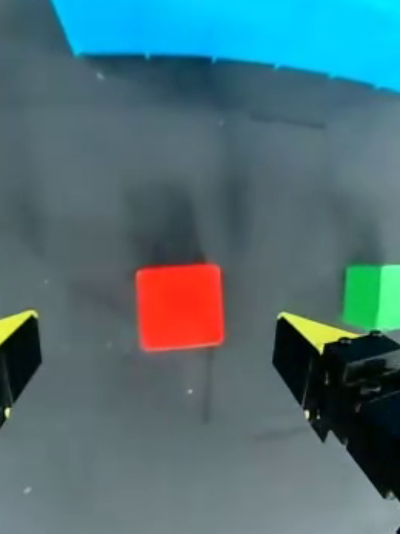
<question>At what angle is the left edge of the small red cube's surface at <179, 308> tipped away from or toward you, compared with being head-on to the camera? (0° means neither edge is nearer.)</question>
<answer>toward by 4 degrees</answer>
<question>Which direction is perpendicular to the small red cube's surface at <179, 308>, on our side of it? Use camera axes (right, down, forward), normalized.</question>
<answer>[0.12, 0.06, -0.99]</answer>
